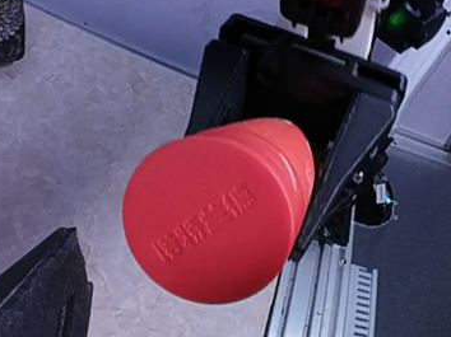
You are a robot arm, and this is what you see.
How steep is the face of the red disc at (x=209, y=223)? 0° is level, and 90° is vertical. 56°
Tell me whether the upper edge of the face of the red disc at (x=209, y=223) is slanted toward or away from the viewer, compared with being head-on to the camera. toward
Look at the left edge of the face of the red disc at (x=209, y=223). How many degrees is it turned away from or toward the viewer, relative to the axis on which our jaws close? 8° away
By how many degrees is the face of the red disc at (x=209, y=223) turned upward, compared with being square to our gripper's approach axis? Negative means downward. 35
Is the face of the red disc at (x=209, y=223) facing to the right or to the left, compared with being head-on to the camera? left
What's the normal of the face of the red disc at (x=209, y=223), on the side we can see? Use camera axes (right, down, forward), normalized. x=-0.24, y=0.14, z=-0.96
